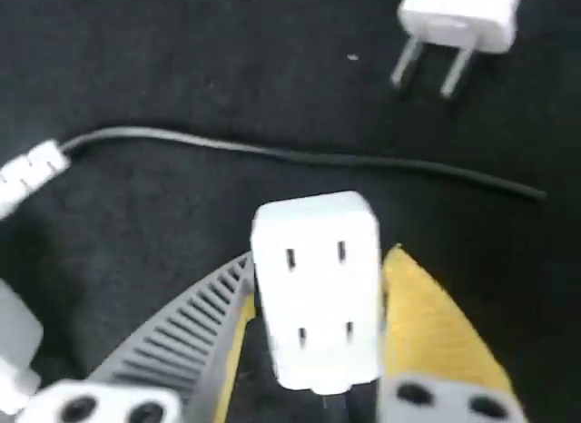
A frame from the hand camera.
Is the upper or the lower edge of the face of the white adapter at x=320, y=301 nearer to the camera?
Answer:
The upper edge
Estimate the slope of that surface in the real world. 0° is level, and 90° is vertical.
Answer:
3 degrees
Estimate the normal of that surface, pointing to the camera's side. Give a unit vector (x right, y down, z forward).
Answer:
x=0.02, y=0.29, z=-0.96
